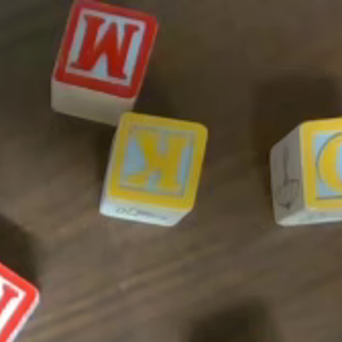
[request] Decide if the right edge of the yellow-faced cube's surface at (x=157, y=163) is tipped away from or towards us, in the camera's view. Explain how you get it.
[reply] Normal (right, down, forward): [0.16, -0.23, -0.96]
Result: away
